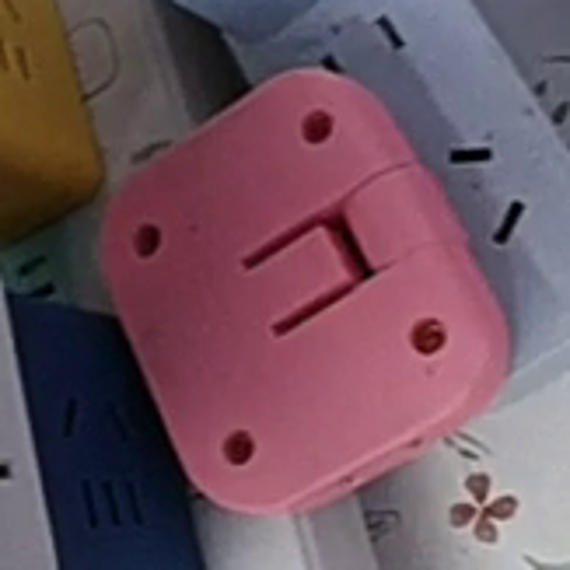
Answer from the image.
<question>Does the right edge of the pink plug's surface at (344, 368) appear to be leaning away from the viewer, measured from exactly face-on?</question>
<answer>No.</answer>
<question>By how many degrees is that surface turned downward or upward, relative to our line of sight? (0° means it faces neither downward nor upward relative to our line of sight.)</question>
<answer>7° up.</answer>
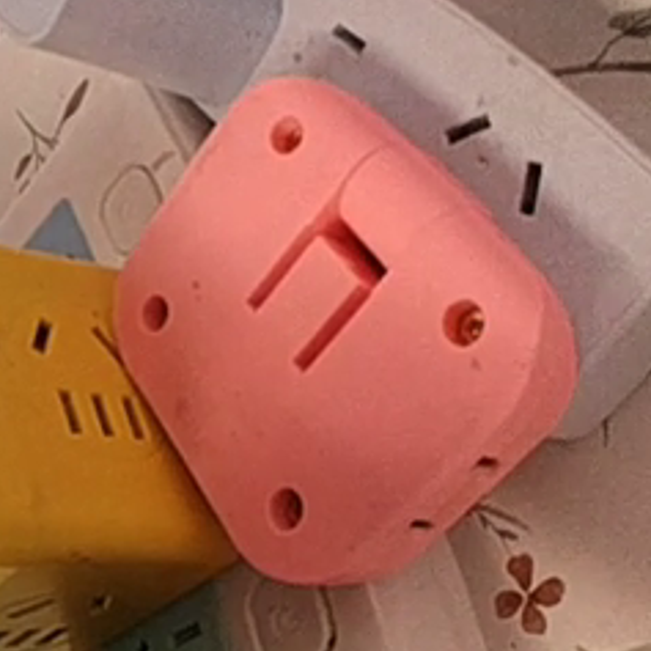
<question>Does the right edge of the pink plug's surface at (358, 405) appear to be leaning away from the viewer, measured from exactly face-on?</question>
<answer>No.</answer>
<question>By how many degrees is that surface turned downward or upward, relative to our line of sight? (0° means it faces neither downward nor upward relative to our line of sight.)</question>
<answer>8° up.</answer>
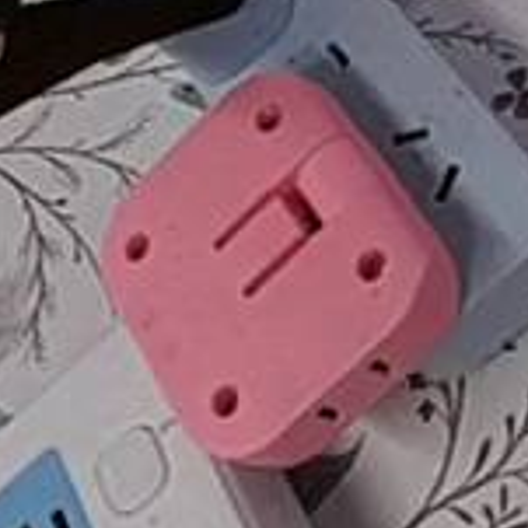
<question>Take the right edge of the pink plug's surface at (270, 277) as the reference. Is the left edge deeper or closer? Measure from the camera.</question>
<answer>Deeper.</answer>
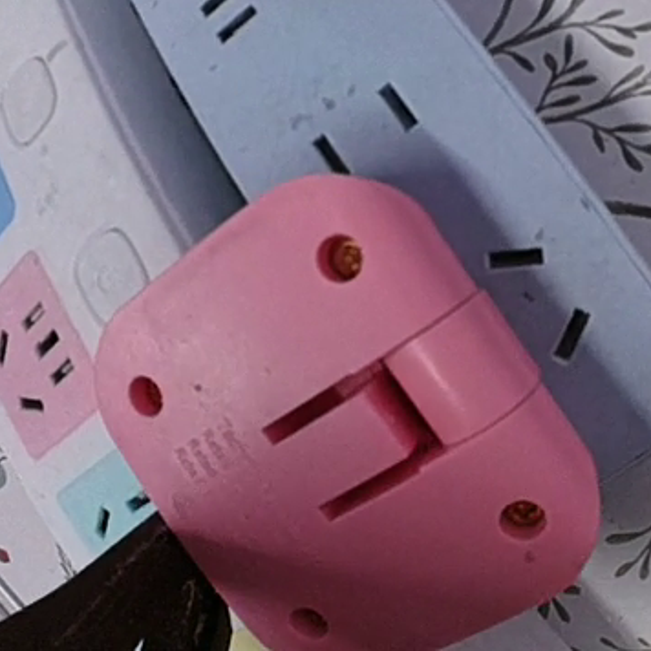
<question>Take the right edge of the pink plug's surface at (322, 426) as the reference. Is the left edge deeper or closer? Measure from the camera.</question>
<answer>Deeper.</answer>
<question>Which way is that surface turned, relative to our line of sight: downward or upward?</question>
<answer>Down.</answer>
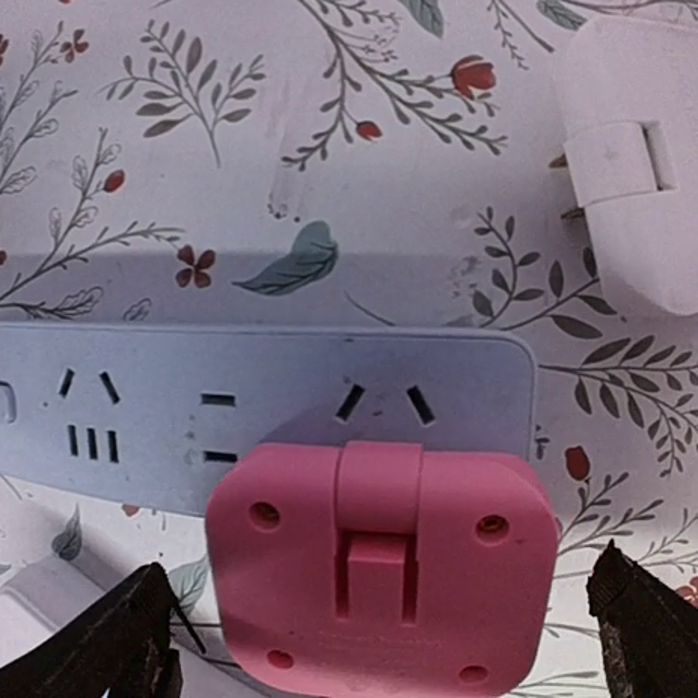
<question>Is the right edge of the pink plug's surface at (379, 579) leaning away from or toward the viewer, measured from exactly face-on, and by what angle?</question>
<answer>8° toward.</answer>
